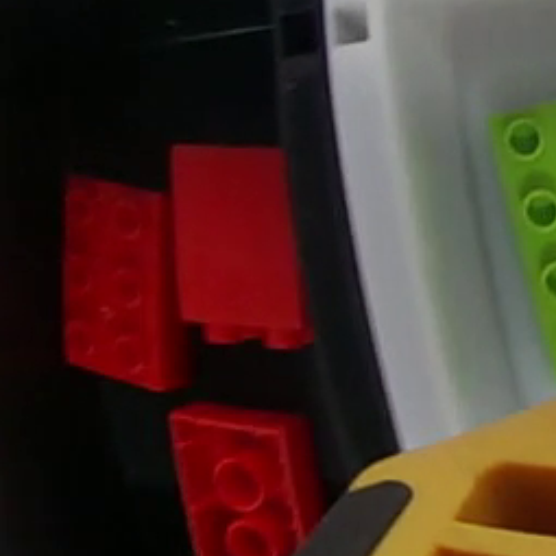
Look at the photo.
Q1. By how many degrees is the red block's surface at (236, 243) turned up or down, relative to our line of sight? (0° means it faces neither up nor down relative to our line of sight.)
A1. 1 degree down.

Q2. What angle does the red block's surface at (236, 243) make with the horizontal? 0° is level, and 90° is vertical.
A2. 0 degrees.

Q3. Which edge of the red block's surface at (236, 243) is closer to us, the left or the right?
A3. The right edge.

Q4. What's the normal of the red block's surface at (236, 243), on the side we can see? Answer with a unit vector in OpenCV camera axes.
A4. (-0.38, 0.06, -0.92)

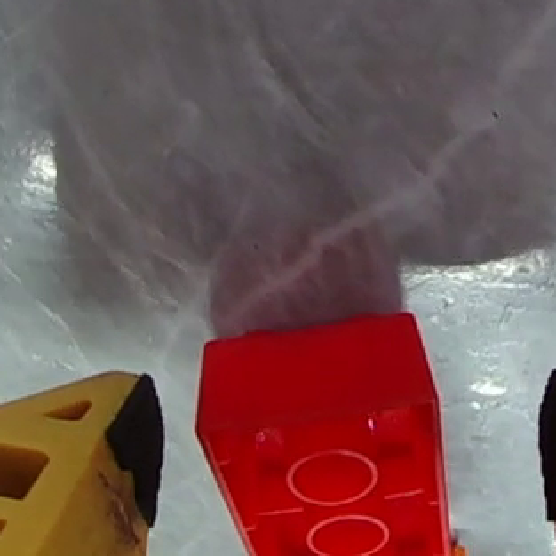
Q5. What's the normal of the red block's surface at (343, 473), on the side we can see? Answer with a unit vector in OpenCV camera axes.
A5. (0.02, 0.56, -0.83)

